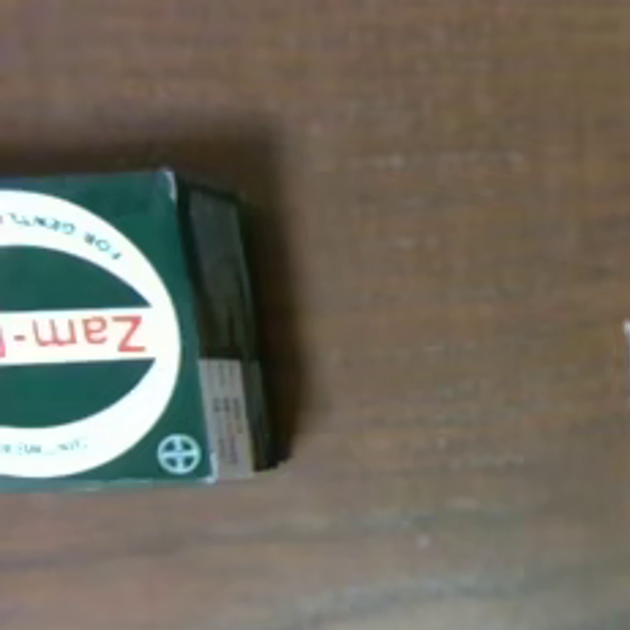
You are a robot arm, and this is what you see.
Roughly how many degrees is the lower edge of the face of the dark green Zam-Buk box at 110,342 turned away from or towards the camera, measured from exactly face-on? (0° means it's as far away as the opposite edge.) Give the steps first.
Normal (right, down, forward): [-0.42, -0.06, -0.91]
Result: Towards by 1 degree
